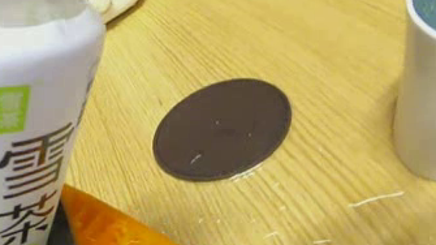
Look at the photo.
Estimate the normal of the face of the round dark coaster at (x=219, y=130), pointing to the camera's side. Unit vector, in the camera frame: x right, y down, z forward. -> (-0.27, -0.63, -0.73)
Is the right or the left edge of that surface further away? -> The left edge.
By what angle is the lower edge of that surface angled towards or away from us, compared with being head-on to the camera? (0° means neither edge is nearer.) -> Towards us by 39 degrees.
